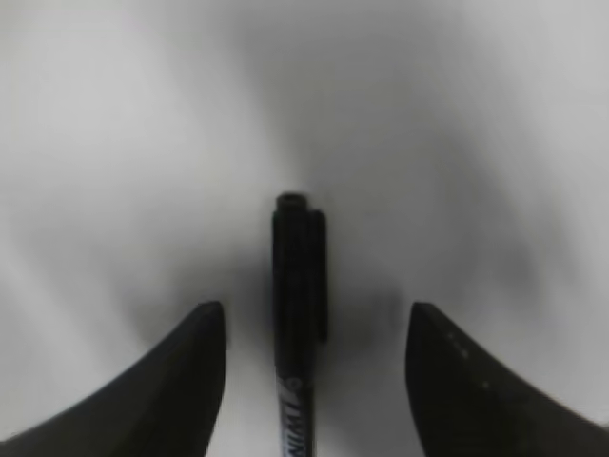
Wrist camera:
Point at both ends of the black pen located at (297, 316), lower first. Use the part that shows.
(294, 456) and (299, 193)
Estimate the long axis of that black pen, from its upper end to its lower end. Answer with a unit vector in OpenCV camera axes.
x=-0.02, y=0.93, z=0.37
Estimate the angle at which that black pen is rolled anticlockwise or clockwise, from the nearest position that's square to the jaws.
Clockwise by 1°
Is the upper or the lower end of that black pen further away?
The lower end
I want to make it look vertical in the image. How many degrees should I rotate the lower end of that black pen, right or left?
Turn it right by 1°
